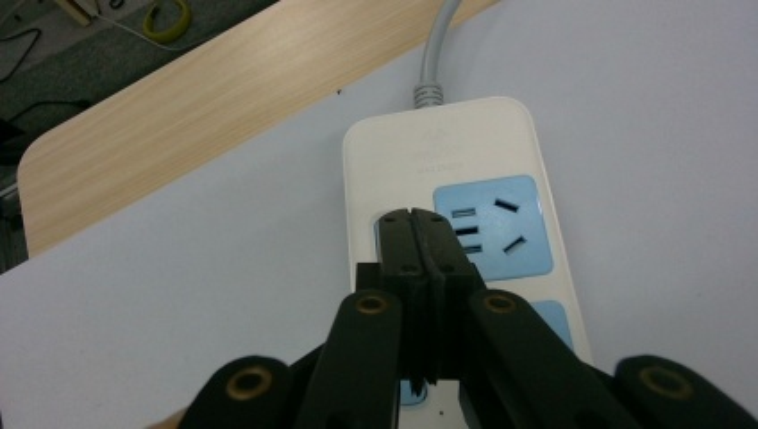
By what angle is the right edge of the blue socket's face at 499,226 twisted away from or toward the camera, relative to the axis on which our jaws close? 10 degrees toward the camera.
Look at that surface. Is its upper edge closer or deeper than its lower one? Deeper.
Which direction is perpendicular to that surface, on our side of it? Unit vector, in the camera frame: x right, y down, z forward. x=-0.18, y=-0.31, z=-0.93
